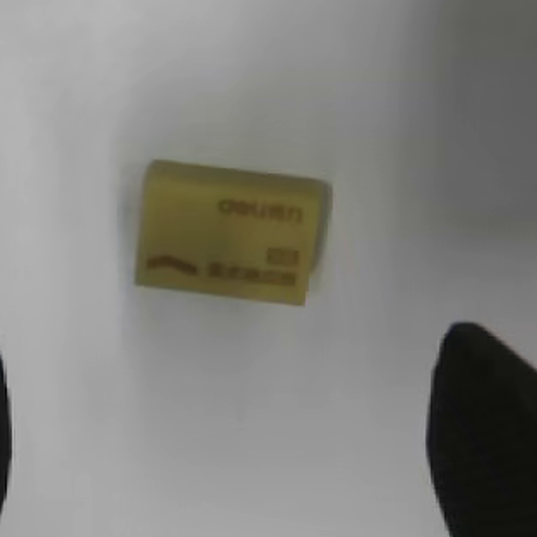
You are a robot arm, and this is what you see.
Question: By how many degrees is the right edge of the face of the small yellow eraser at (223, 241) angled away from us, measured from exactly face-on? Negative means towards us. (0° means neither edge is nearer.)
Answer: -6

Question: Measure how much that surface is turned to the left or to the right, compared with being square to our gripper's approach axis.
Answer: 7 deg left

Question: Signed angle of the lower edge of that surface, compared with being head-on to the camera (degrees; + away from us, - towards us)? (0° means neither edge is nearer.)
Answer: 21

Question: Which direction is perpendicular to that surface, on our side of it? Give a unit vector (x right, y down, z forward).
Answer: (-0.06, 0.38, -0.92)

